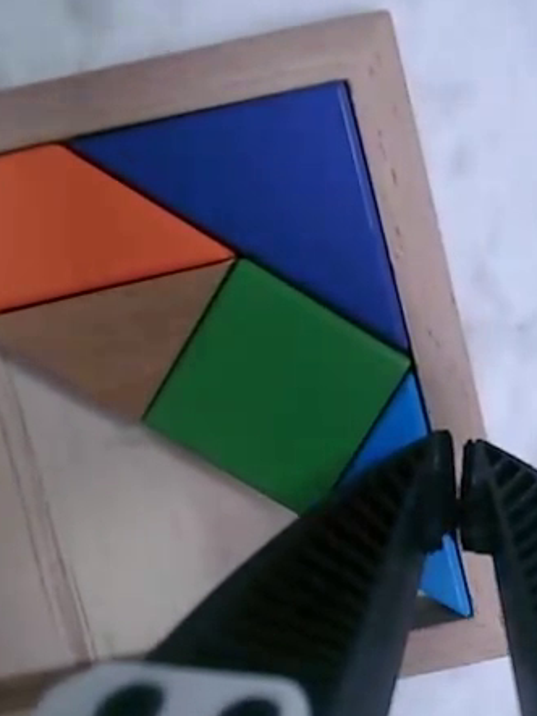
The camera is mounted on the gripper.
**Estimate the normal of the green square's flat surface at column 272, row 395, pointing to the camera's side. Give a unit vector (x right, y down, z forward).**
x=-0.27, y=0.15, z=-0.95

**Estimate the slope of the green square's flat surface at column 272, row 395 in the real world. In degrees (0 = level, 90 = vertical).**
4°

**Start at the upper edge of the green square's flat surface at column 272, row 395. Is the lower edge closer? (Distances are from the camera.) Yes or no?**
no

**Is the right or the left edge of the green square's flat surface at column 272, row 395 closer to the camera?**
right

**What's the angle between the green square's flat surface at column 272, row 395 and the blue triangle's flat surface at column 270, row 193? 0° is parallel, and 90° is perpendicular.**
4°

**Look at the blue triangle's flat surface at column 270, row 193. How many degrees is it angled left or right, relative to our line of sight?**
13° left

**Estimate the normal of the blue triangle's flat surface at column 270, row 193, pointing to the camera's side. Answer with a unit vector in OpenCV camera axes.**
x=-0.24, y=0.08, z=-0.97

